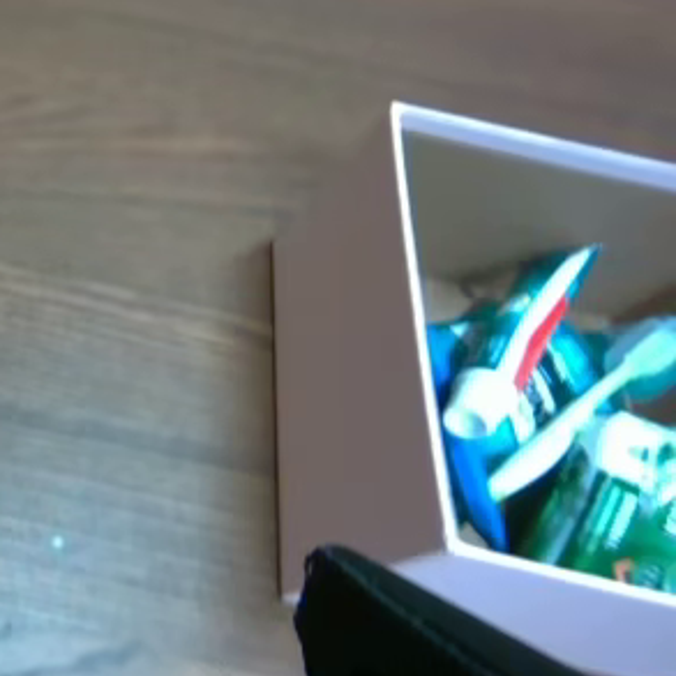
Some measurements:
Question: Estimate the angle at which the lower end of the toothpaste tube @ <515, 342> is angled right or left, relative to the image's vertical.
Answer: 31° left

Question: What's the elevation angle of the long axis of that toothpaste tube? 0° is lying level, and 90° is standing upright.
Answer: 6°

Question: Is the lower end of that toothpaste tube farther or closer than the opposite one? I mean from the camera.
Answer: Closer

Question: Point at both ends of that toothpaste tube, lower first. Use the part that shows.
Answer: <459, 436> and <575, 241>

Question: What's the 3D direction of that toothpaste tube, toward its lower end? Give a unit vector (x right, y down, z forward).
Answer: (-0.39, 0.53, -0.75)

